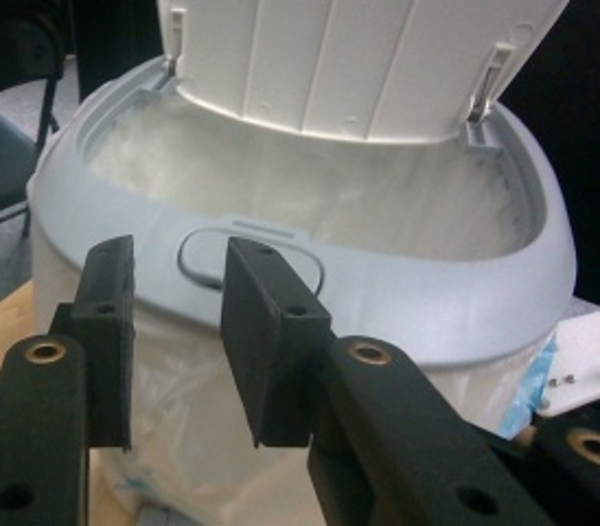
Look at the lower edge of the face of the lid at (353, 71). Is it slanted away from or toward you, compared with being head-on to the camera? Away.
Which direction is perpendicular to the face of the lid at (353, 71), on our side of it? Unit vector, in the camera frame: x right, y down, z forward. [-0.15, 0.63, -0.76]
